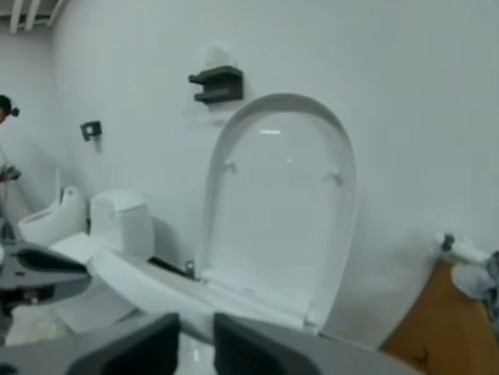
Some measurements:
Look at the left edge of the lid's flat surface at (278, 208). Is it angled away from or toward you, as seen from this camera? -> away
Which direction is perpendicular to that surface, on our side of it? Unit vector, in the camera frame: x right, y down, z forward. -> x=-0.37, y=0.04, z=-0.93
